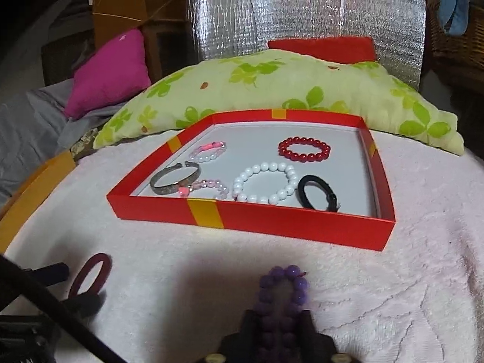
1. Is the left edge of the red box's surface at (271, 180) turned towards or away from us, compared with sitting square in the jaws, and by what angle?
away by 2°
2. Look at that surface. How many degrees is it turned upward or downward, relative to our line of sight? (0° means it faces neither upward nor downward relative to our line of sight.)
up by 58°
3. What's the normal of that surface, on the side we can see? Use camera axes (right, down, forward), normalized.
[-0.13, -0.84, -0.52]
